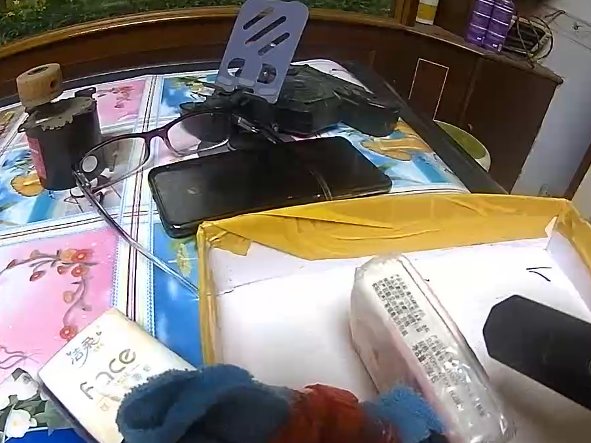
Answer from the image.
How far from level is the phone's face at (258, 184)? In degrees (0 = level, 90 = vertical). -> 2°
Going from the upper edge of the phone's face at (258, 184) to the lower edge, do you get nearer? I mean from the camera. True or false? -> True
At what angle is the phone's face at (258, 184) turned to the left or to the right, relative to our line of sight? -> Right by 3°
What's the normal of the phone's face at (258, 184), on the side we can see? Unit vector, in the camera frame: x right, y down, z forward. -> [0.09, -0.77, -0.63]
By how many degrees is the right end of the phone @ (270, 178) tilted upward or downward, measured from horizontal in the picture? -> Up by 10°
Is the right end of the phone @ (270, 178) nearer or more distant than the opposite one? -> More distant
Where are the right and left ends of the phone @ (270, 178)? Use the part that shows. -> (388, 160) and (153, 204)
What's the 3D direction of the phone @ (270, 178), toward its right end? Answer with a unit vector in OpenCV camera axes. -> [0.90, -0.20, 0.38]
